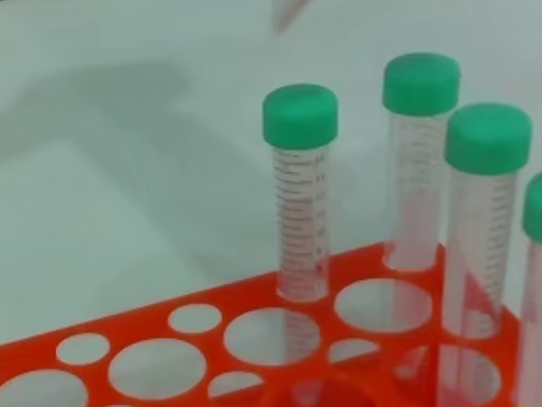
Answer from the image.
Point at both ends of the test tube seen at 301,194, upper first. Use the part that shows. 299,85 and 304,301
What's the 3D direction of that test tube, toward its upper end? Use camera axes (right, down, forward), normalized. [-0.04, -0.80, -0.59]
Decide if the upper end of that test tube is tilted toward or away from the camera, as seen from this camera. Toward
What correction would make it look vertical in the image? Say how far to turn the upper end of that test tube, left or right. Turn it 2 deg right
